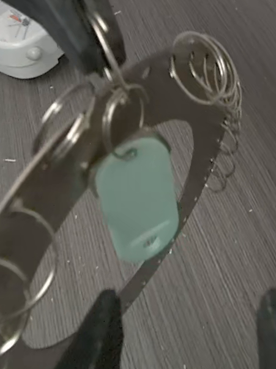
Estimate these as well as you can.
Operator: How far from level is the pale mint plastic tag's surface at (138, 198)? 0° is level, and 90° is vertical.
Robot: 67 degrees
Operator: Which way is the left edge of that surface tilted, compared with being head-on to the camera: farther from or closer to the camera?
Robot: Closer
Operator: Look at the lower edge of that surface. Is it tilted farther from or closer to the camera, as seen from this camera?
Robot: Farther
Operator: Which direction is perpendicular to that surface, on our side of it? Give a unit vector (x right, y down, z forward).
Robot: [0.39, 0.50, -0.77]
